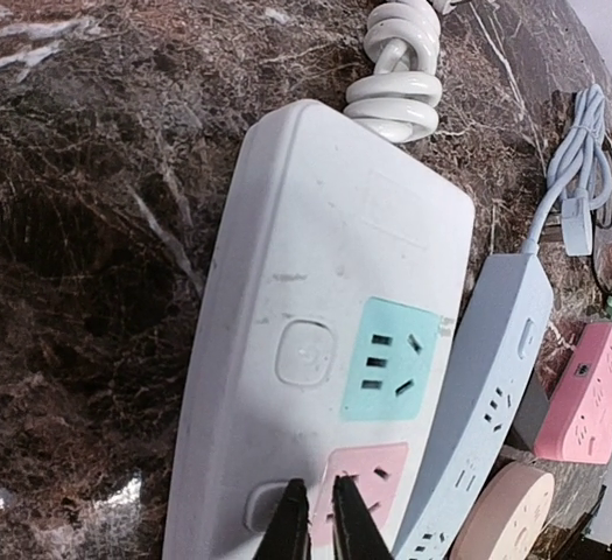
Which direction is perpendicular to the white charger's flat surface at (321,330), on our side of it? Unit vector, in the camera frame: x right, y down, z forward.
x=0.56, y=0.07, z=-0.83

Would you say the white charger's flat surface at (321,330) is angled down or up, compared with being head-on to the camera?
down

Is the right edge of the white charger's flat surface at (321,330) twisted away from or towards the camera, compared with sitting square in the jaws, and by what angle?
away by 36°

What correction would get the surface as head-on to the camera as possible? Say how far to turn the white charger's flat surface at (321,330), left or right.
turn it left by 37°

